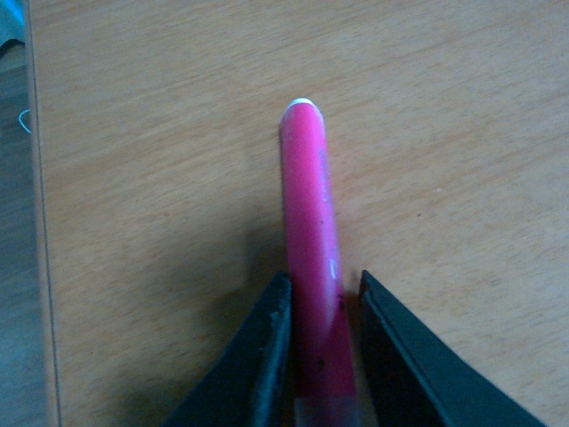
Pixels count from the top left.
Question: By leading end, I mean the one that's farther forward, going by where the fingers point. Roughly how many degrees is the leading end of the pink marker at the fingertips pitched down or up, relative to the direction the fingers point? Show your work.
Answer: Ends: upper <299, 98>; lower <328, 426>
Axis, lower to upper (right, down, forward): [-0.04, -0.88, 0.47]
Fingers: [0.00, -0.49, 0.87]
Result: 33 degrees up.

